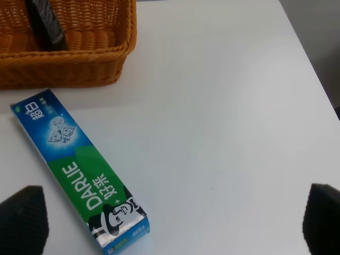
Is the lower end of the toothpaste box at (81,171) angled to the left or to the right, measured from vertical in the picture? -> To the right.
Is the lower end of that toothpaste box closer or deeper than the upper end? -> Closer.
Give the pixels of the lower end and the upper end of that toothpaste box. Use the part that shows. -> (131,245) and (29,95)
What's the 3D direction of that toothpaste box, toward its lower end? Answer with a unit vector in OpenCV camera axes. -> x=0.61, y=0.64, z=-0.48
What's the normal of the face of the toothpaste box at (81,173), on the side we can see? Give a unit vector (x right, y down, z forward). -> x=0.01, y=-0.60, z=-0.80
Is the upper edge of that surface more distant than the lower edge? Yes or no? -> Yes.
